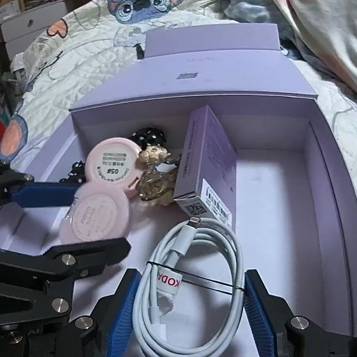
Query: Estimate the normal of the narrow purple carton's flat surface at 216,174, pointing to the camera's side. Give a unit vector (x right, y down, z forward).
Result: [0.80, -0.31, -0.51]
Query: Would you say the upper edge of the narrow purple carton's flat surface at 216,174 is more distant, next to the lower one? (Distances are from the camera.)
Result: Yep.
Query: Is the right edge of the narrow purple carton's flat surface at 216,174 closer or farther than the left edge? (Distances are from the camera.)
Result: Farther.
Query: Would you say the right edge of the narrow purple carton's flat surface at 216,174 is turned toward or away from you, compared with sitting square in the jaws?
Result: Away.
